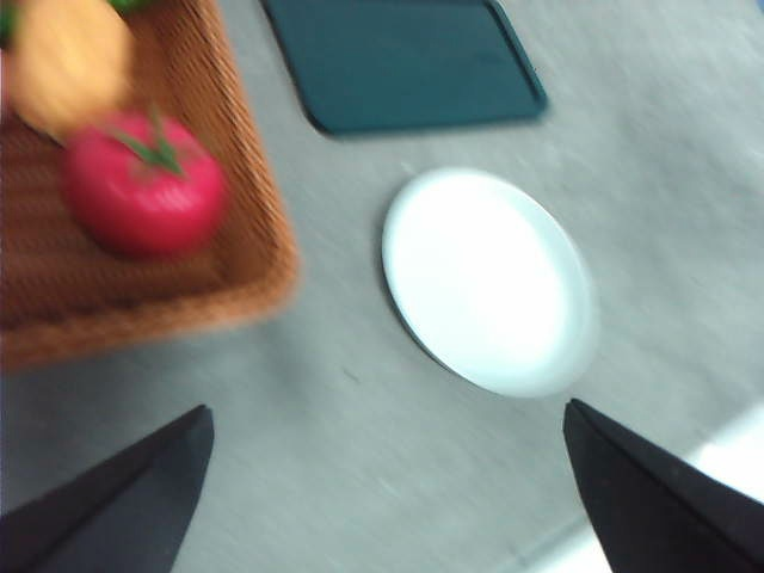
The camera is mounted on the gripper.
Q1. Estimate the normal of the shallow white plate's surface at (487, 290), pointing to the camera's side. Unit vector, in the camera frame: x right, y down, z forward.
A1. [0.38, -0.36, -0.85]

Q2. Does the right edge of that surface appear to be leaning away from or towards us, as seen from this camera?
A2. away

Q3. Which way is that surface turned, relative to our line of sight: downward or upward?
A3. up

